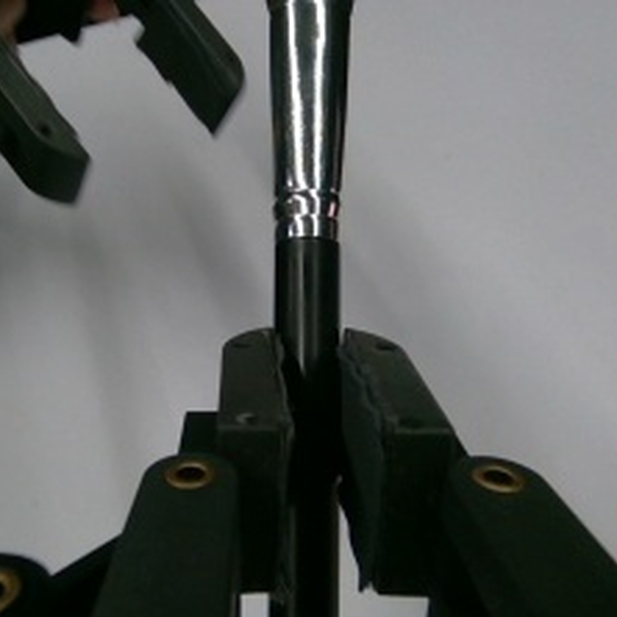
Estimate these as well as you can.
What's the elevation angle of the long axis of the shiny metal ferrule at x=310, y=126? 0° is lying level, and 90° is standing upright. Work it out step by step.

Ends: upper x=317, y=1; lower x=303, y=238
Axis, lower to upper (right, down, forward): (0.06, -1.00, 0.06)
Up: (-0.03, -0.62, -0.79)
Result: 34°

